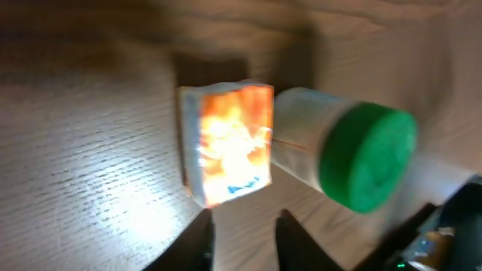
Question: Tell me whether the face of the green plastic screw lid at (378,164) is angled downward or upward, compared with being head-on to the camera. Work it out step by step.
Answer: Normal (right, down, forward): x=0.51, y=0.27, z=-0.82
Result: downward

